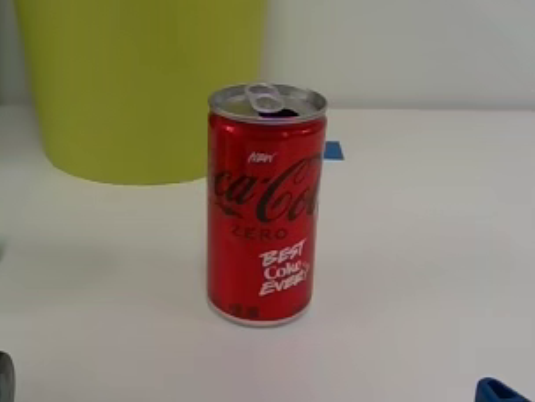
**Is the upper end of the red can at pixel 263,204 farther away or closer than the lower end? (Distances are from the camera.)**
closer

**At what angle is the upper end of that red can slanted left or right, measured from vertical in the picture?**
4° right

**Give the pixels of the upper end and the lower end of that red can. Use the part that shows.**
271,84 and 255,324

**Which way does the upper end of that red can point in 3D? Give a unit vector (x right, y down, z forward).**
x=0.06, y=-0.90, z=-0.44

